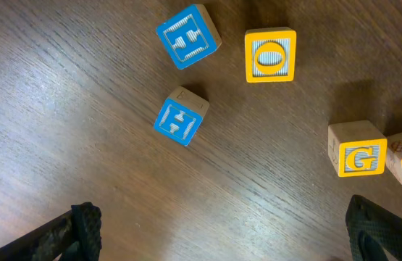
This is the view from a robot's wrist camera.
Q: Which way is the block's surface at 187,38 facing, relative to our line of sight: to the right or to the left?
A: Left.
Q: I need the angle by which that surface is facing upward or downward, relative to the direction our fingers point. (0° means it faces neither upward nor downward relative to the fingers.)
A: Down by 2 degrees.
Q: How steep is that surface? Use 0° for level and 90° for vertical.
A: 1 degree.
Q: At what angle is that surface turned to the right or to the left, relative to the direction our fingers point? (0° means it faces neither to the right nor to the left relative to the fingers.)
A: Left by 8 degrees.
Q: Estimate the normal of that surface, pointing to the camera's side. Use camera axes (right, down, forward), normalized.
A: (-0.19, 0.46, -0.87)
